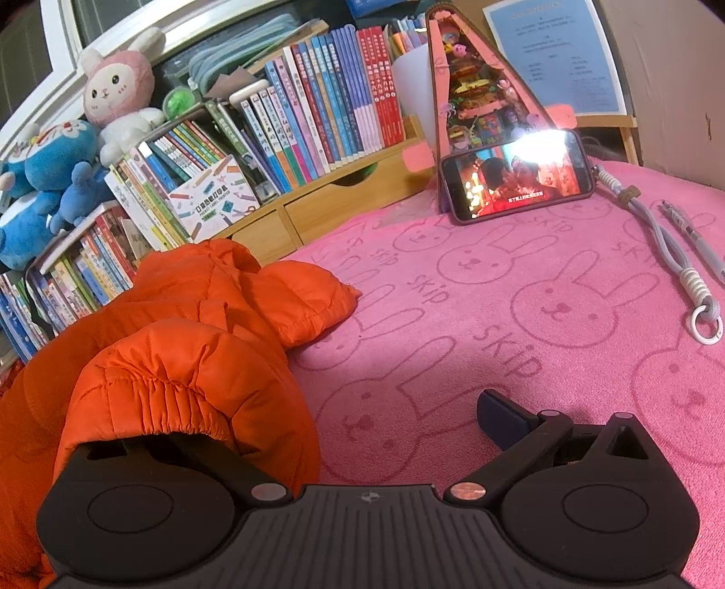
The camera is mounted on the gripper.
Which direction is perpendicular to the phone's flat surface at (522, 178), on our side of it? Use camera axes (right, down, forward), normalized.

(-0.38, 0.09, -0.92)

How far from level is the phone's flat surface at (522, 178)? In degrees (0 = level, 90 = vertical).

62 deg

